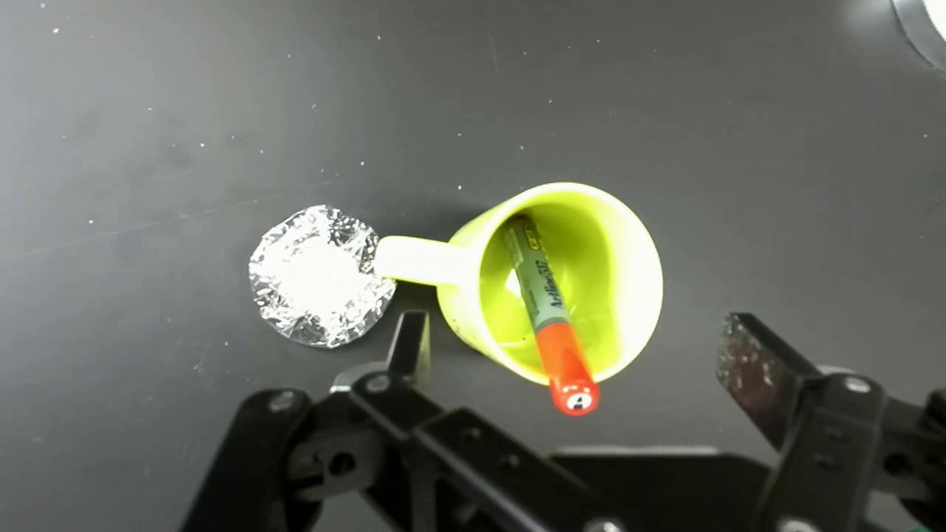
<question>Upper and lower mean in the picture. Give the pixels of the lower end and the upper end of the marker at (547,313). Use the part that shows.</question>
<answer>(583,414) and (512,217)</answer>
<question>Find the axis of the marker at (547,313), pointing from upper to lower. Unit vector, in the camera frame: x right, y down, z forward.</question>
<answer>x=0.13, y=0.60, z=-0.79</answer>
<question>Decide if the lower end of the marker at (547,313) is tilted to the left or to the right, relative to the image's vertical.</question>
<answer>right</answer>
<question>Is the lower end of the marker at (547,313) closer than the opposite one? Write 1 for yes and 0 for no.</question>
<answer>1</answer>
